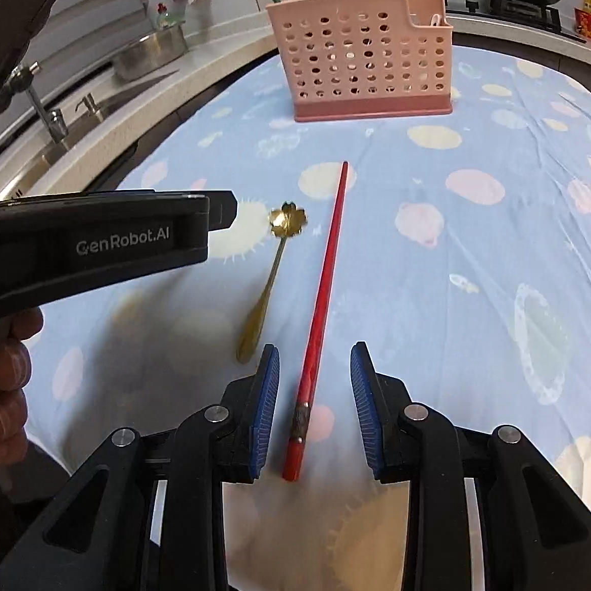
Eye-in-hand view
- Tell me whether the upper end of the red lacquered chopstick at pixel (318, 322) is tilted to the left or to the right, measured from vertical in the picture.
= To the right.
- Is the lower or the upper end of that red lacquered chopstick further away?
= The upper end.
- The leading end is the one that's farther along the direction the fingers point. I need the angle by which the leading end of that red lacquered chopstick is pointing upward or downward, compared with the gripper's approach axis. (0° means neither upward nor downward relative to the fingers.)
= Upward by 40 deg.
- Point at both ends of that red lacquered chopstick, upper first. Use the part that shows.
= (345, 161) and (289, 481)
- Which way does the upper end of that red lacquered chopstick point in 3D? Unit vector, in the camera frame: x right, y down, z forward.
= x=0.19, y=-0.84, z=0.51
